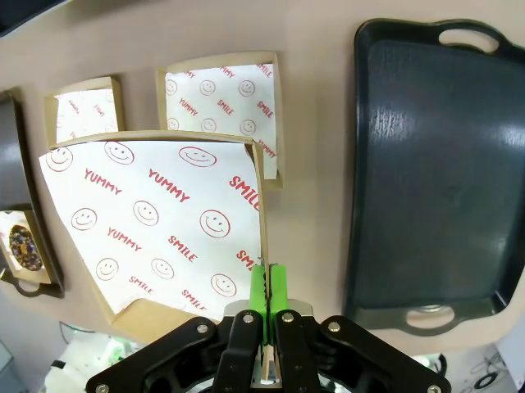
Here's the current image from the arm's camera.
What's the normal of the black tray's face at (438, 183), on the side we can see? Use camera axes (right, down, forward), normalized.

[-0.12, 0.34, -0.93]

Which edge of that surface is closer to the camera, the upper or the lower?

Upper.

